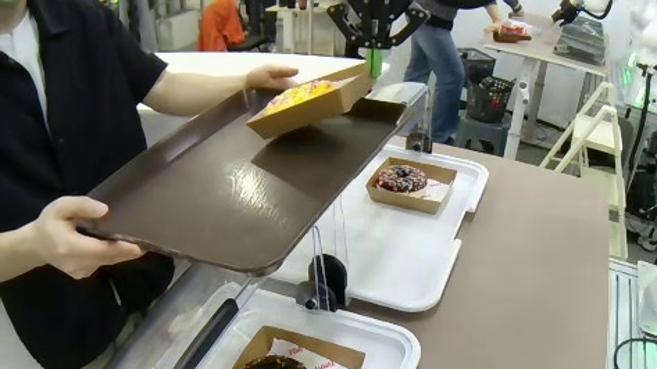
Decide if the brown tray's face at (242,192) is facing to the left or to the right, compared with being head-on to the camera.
To the left
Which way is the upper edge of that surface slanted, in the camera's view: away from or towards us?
Away from us
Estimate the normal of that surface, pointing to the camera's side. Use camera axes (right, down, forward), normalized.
x=-0.08, y=-0.87, z=-0.48
